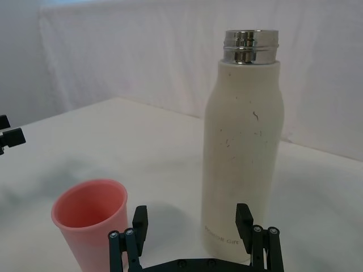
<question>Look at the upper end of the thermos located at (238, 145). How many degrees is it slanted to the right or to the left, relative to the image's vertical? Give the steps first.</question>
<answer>Ends: upper (261, 29); lower (215, 257)
Result: right by 11°</answer>
